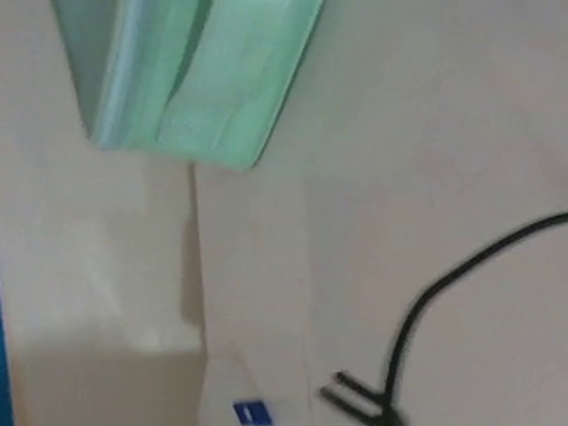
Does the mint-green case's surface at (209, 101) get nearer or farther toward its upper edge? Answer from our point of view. Nearer
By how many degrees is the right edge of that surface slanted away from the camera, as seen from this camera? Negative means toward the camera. 9
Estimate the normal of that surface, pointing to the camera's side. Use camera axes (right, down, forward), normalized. [0.15, 0.86, -0.49]
